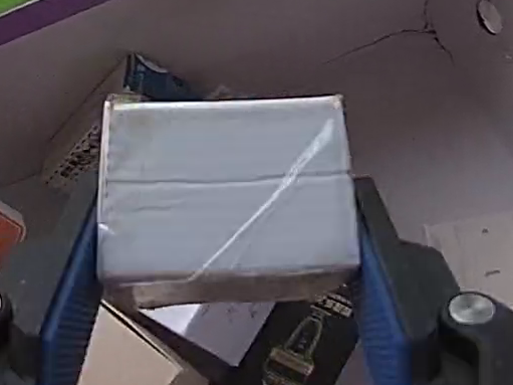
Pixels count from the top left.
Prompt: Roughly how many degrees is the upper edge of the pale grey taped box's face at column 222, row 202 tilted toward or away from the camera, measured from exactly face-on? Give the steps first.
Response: Normal (right, down, forward): (0.02, -0.27, -0.96)
Result: 15° away from the camera

